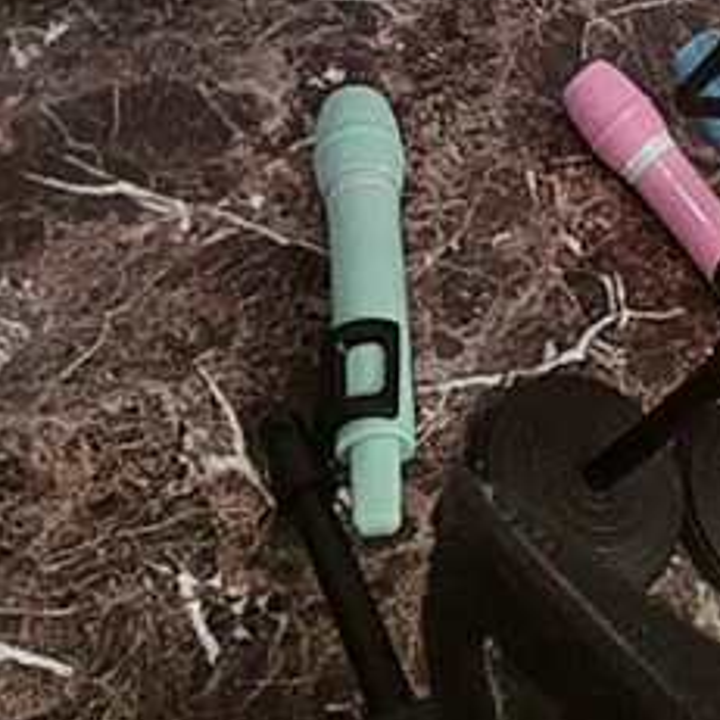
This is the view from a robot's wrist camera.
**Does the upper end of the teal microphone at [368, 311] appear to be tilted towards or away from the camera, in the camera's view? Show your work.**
Ends: upper [352, 87]; lower [373, 535]
Axis, lower to upper (right, down, forward): [-0.04, -0.83, 0.55]
Result: away from the camera

